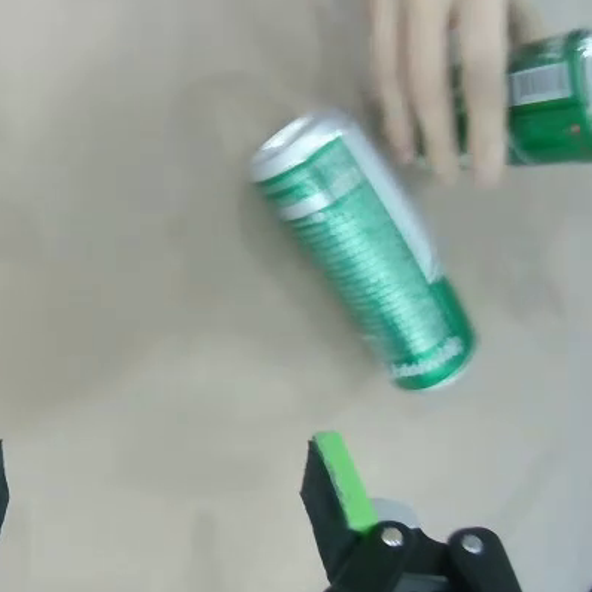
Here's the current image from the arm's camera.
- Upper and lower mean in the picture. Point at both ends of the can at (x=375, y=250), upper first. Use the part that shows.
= (x=290, y=123) and (x=449, y=383)
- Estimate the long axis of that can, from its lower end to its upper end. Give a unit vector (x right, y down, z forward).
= x=-0.54, y=-0.74, z=-0.40
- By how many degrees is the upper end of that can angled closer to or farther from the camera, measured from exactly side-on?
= 26° closer
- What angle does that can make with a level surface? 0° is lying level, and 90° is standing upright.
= 0°
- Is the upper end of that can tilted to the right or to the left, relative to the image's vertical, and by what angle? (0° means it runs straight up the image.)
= 31° left
